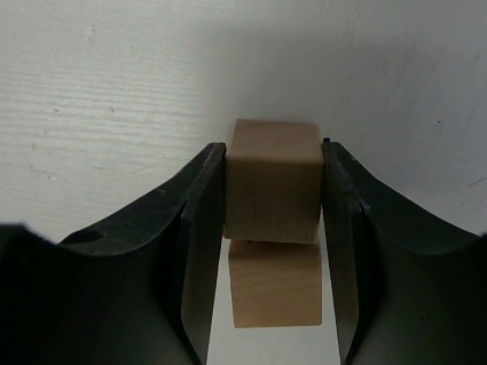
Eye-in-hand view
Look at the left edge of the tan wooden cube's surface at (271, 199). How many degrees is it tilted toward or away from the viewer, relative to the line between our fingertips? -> 2° away.
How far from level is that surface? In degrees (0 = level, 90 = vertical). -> 4°.
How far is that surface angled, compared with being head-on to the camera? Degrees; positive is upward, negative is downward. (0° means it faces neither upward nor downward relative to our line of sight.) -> -29
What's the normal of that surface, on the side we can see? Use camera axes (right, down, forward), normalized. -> (-0.11, 0.45, -0.89)
